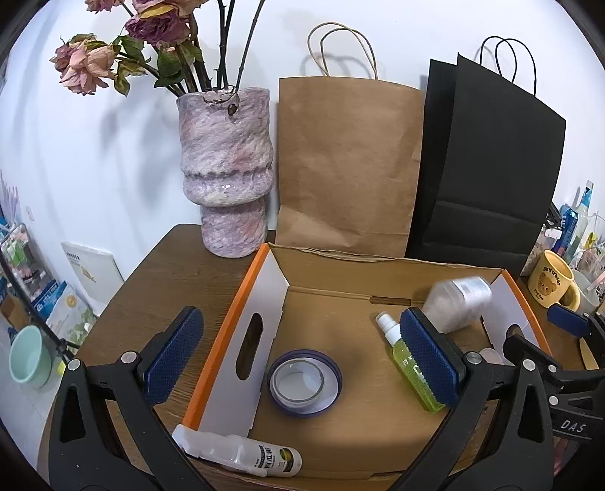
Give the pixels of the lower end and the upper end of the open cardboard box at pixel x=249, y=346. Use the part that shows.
x=239, y=379 and x=260, y=313
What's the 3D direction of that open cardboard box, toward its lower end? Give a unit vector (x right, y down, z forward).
[-0.13, 0.61, -0.78]
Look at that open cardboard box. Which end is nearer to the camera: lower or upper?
Lower
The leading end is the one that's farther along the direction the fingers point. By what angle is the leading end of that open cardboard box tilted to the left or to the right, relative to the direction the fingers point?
Right by 9 degrees
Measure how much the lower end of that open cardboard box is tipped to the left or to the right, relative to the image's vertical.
Left by 17 degrees
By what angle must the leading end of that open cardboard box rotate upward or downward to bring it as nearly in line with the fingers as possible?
Turn it down by 21 degrees
